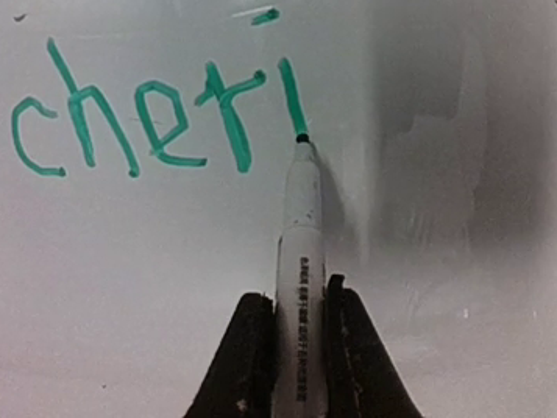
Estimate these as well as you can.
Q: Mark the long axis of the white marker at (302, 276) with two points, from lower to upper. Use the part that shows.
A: (299, 417) and (304, 136)
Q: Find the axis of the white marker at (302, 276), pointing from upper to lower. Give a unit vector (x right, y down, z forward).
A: (-0.05, 0.59, -0.81)
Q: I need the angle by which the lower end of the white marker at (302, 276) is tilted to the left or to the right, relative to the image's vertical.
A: To the left by 1°
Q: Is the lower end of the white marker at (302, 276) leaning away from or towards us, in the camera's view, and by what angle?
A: Towards us by 51°
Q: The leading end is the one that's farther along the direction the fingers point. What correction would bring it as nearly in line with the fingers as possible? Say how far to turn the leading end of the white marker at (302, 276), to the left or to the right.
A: Turn it to the left by 1°
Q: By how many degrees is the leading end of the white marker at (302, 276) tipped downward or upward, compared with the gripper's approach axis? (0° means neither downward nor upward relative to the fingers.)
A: Downward by 8°
